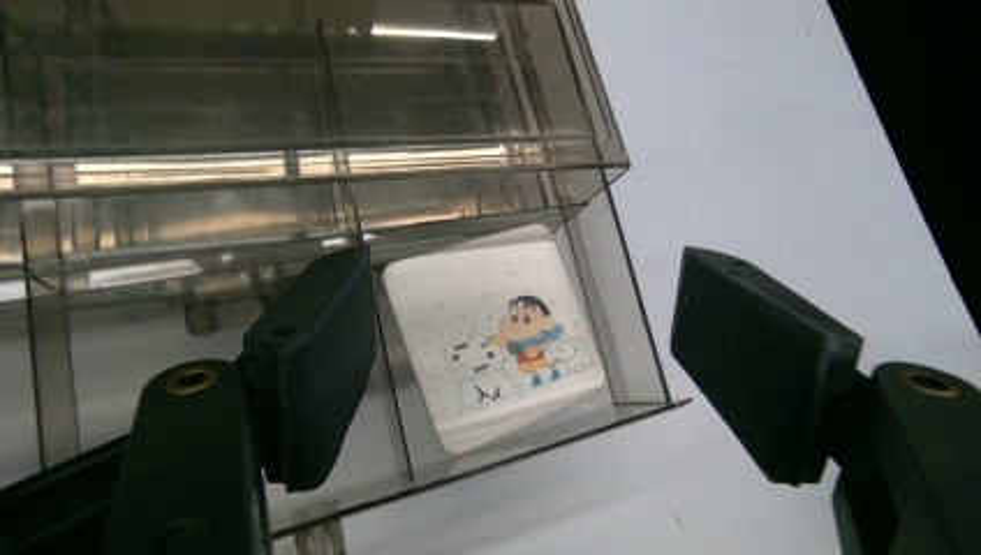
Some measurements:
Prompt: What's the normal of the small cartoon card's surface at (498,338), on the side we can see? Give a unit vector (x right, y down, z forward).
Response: (0.32, -0.25, -0.91)

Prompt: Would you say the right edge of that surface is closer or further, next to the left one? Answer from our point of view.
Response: Further

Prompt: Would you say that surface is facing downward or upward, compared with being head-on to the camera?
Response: Up

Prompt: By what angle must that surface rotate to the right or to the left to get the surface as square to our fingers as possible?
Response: Turn it left by 22°

